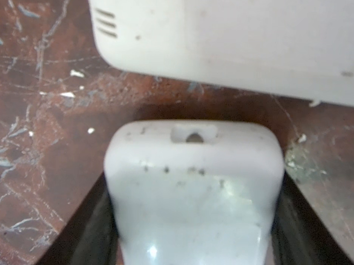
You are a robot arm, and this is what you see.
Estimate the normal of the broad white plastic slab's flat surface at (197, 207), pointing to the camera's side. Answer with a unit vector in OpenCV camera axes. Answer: [-0.09, 0.62, -0.78]
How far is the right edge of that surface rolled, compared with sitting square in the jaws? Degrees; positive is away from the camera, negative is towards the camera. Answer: -2
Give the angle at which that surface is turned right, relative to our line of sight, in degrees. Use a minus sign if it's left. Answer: -2
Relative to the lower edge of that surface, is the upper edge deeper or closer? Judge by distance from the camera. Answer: Closer.
